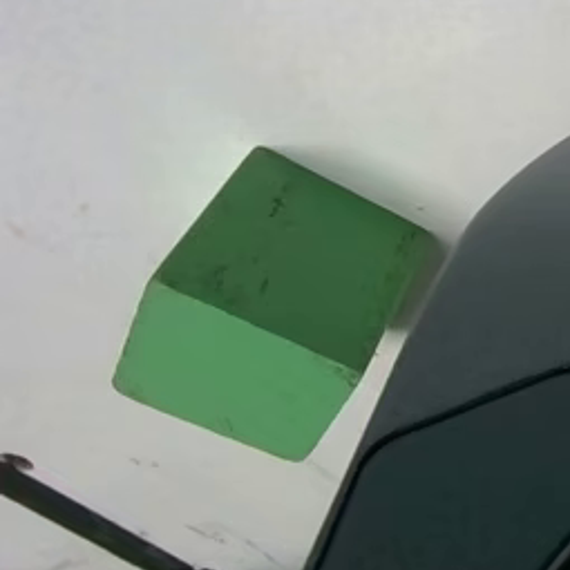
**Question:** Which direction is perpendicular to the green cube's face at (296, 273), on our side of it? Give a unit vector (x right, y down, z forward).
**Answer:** (0.25, -0.51, -0.82)

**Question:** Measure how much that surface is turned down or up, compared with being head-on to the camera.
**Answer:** Up by 32 deg

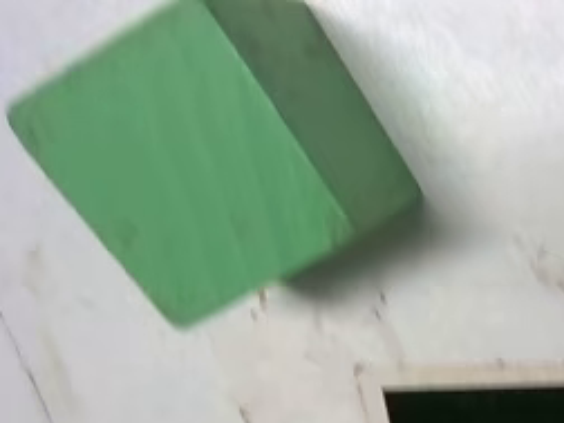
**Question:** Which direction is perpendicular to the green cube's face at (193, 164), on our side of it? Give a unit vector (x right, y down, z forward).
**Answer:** (-0.34, 0.19, -0.92)

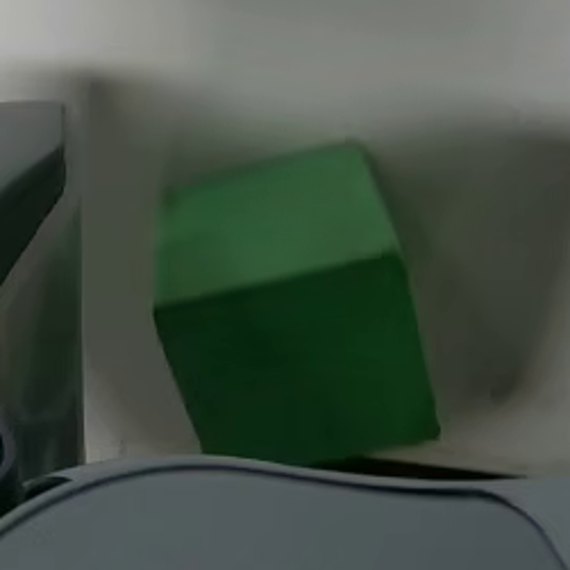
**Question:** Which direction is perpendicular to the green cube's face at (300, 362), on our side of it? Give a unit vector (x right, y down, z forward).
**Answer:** (0.12, 0.53, -0.84)

